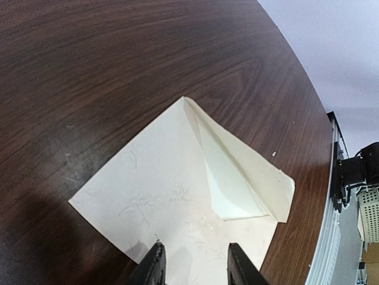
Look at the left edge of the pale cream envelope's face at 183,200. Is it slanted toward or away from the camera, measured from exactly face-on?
Toward the camera
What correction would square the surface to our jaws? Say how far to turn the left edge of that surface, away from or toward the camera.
Turn it 37 deg away from the camera
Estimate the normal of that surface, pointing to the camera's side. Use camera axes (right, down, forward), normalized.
[0.57, -0.26, -0.78]
